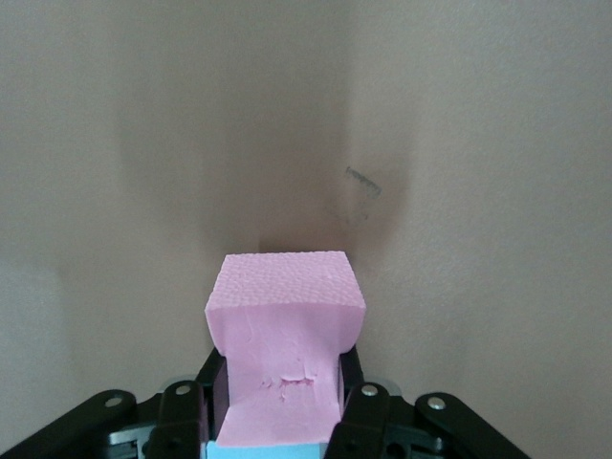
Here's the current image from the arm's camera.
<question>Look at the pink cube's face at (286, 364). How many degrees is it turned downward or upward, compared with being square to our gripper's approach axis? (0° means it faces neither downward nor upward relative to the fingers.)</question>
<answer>Downward by 8 deg.</answer>
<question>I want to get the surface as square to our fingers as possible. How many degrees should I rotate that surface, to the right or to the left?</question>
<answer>Turn it to the left by 2 deg.</answer>
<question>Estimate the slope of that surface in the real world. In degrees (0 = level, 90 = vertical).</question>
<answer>11 deg.</answer>
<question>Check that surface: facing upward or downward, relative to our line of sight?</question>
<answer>Downward.</answer>
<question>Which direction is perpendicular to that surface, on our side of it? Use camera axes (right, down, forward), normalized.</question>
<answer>x=0.03, y=0.21, z=-0.98</answer>
